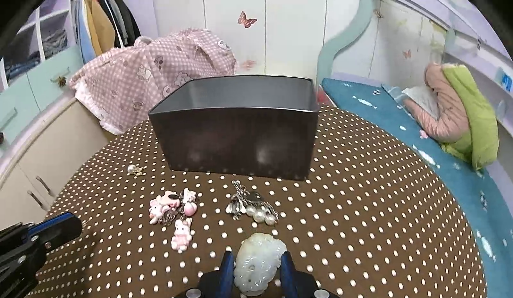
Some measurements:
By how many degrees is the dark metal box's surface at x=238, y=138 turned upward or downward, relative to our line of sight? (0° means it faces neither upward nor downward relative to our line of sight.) 35° downward
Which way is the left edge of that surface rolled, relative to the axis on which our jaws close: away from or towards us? away from us
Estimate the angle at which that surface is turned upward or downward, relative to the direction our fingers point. 39° downward
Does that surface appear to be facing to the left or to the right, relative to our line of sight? to the left
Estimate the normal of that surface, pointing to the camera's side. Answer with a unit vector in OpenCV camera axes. [-0.17, 0.60, -0.79]
